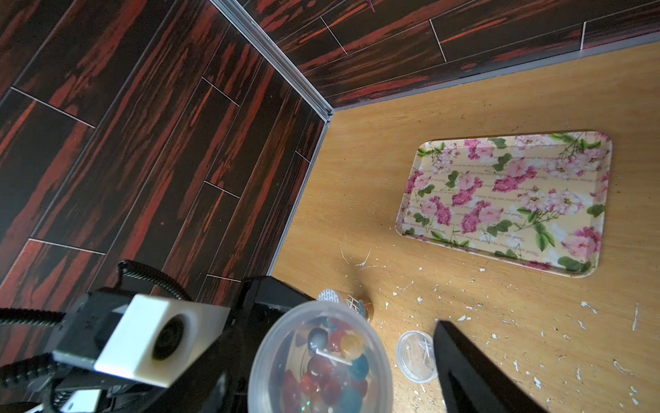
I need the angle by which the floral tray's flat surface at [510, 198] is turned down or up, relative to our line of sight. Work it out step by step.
Normal (right, down, forward): x=-0.63, y=-0.37, z=-0.68
Result: Up by 23°
